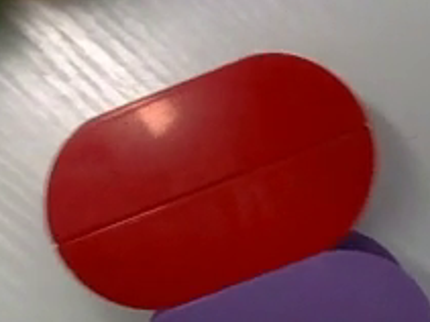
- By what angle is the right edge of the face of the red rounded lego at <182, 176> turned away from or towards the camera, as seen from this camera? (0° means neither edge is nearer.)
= 6° towards the camera
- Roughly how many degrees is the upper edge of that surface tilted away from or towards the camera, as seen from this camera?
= 7° towards the camera
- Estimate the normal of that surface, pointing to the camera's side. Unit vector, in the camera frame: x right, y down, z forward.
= x=-0.07, y=0.10, z=-0.99
